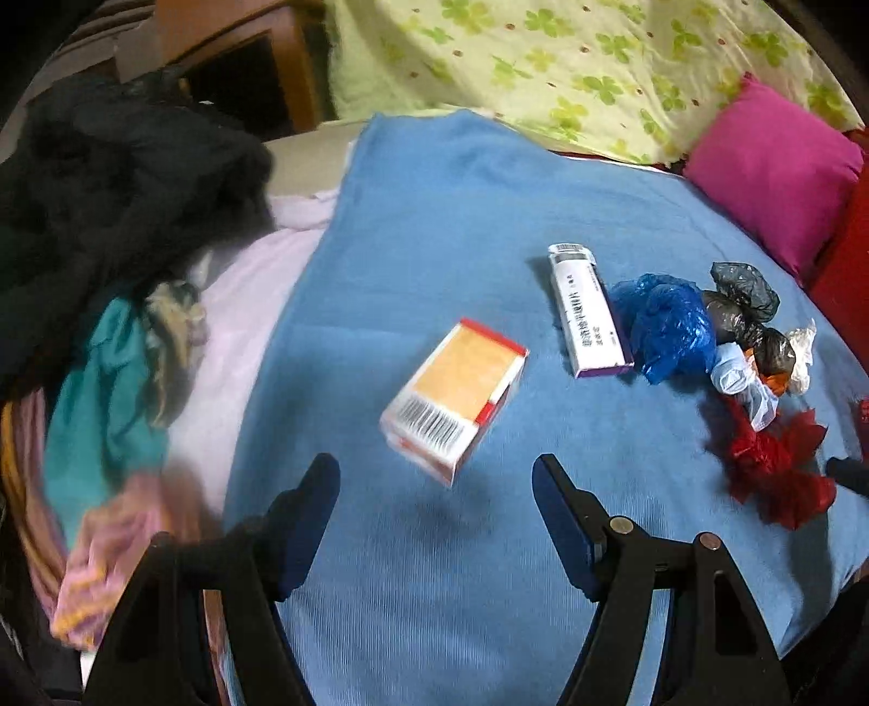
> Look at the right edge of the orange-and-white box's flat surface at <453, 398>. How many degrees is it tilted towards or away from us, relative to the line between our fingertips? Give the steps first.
Normal (right, down, forward): (-0.04, -0.53, -0.85)
Line between the fingertips: (1.00, 0.01, 0.01)
Result: 3 degrees towards us
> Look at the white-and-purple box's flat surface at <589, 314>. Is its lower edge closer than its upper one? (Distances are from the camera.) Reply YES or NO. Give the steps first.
Normal (right, down, forward): (-0.17, -0.48, -0.86)
Result: YES
